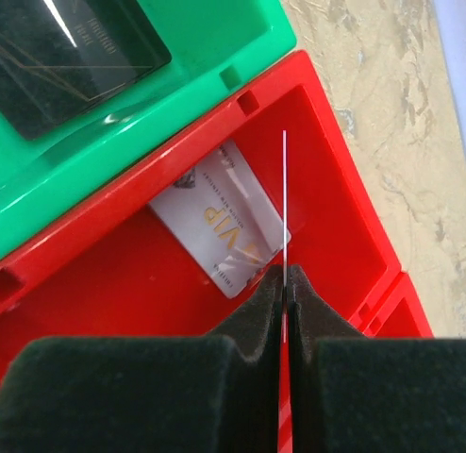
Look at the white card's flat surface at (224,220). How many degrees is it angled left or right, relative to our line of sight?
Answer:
27° right
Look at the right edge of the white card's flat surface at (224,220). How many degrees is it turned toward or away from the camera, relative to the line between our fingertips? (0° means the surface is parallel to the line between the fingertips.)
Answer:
36° away from the camera
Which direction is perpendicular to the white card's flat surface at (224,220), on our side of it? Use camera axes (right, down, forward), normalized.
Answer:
[0.47, 0.13, -0.87]
